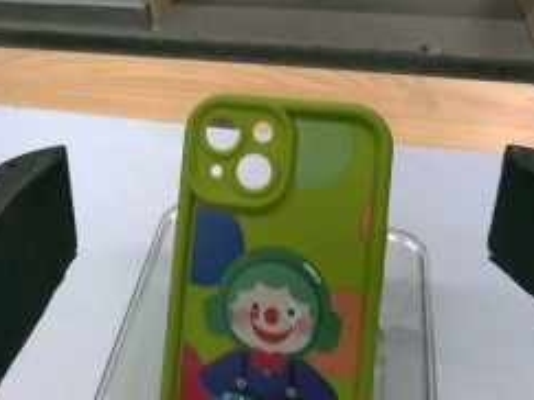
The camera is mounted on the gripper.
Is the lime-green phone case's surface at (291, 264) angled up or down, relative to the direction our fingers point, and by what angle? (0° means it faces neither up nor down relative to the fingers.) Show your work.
Normal (right, down, forward): (-0.12, 0.06, -0.99)
Fingers: (-0.06, -0.43, 0.90)
Result: Up by 22 degrees.

